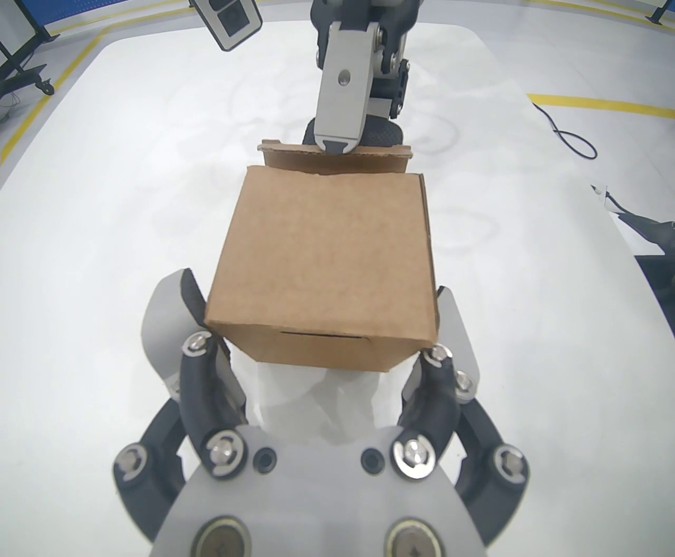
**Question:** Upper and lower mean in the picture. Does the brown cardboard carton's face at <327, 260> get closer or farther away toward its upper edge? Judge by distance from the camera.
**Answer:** Farther away.

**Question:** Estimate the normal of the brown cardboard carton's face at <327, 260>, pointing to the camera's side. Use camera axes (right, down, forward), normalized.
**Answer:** (0.06, -0.48, -0.88)

